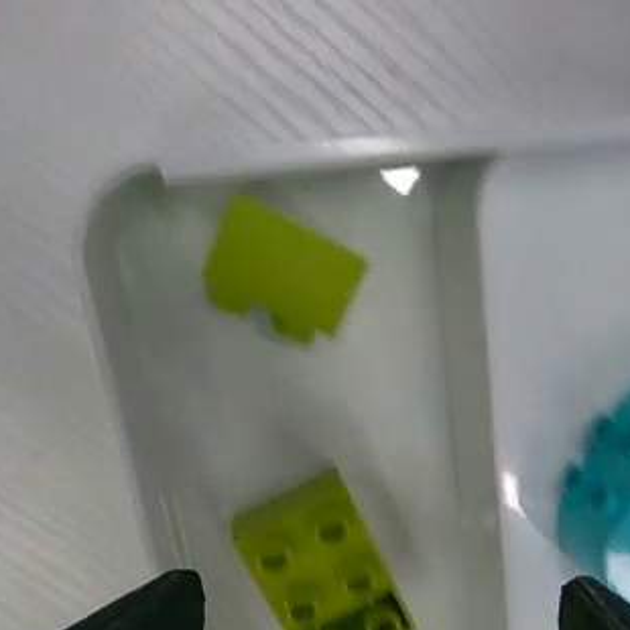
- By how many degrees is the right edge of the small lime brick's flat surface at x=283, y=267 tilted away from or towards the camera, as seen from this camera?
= towards the camera by 5°
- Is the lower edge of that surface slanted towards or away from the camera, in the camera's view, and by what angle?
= away from the camera by 5°
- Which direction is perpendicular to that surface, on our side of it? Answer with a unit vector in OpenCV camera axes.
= x=-0.04, y=0.15, z=-0.99
